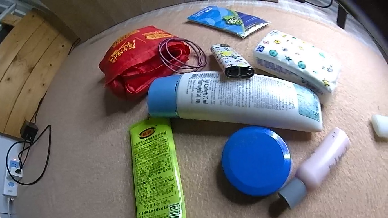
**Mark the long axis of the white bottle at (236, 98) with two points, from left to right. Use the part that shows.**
(147, 96) and (323, 120)

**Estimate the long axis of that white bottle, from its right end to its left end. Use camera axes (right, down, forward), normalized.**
(-0.94, -0.05, 0.35)

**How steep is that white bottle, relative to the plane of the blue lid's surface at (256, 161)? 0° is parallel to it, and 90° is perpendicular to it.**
4°.

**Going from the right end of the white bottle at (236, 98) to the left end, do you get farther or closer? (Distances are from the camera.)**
Farther.

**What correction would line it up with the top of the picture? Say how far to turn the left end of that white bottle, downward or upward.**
Turn it 8° downward.

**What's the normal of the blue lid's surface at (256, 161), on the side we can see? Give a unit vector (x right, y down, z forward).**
(-0.35, -0.50, -0.79)

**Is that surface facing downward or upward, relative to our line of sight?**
Upward.

